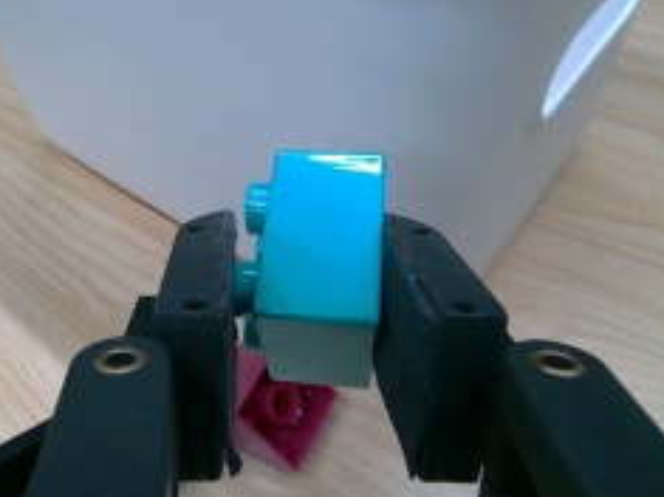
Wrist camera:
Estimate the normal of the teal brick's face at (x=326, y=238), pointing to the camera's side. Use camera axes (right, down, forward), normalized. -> [0.01, -0.50, -0.87]
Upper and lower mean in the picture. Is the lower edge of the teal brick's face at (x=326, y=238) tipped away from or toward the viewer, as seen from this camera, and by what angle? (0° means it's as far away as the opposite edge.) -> 31 degrees toward
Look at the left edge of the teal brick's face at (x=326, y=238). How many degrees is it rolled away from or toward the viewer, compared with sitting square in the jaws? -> 6 degrees away
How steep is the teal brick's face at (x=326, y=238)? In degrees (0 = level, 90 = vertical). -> 10 degrees
